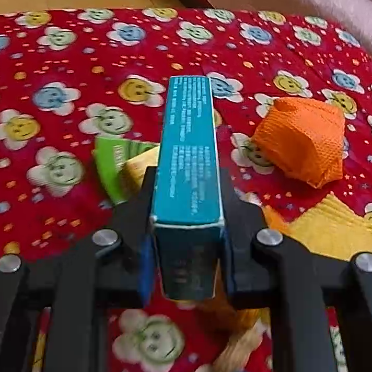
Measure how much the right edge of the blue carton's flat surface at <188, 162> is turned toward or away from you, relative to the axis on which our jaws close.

0°

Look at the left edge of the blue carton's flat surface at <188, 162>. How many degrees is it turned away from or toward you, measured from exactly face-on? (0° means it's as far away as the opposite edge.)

0°

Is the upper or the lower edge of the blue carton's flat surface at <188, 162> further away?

the upper edge

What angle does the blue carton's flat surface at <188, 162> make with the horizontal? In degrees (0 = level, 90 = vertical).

15°

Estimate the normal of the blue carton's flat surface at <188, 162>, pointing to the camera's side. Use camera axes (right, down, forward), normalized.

x=-0.01, y=-0.68, z=-0.73

